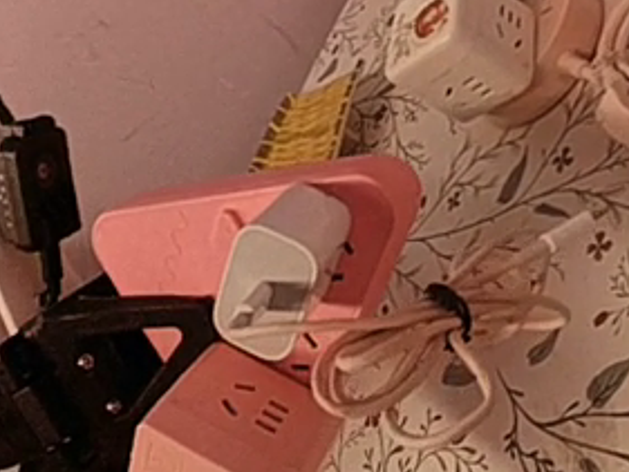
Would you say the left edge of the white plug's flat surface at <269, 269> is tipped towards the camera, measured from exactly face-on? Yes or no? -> No
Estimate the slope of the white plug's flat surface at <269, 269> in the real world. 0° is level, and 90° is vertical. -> 58 degrees
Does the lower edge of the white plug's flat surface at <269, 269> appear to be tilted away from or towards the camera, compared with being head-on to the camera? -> Away
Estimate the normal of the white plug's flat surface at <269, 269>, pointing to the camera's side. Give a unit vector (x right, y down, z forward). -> [-0.33, 0.31, -0.89]
